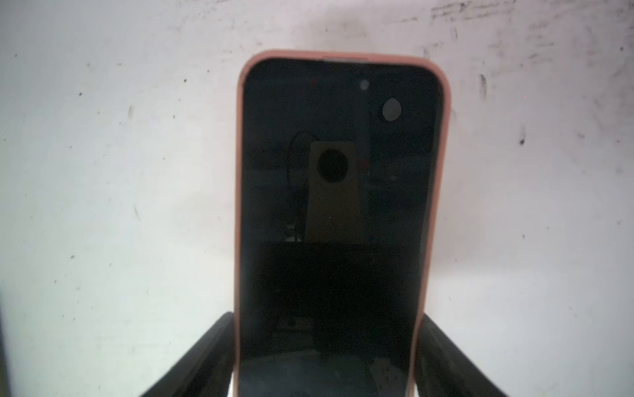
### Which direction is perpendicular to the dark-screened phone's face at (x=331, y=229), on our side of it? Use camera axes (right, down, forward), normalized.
x=-0.05, y=0.11, z=-0.99

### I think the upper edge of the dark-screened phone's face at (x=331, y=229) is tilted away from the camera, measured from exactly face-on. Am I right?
No.

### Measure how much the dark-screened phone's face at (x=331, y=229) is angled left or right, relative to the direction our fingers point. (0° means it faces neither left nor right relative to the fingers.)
Left by 2°.

